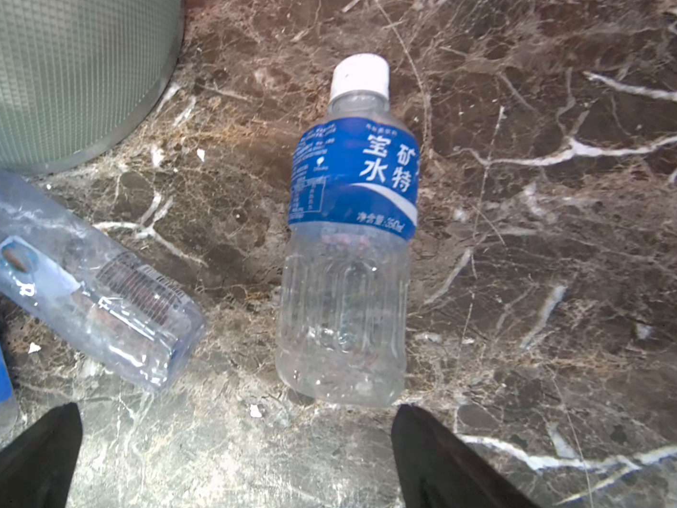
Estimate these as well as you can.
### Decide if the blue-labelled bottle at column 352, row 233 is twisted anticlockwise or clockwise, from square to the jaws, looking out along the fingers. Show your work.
Ends: upper column 367, row 52; lower column 338, row 405
Axis, lower to upper (right, down, forward): x=0.09, y=-0.99, z=0.12
Fingers: x=-0.28, y=-0.48, z=0.83
Result: clockwise

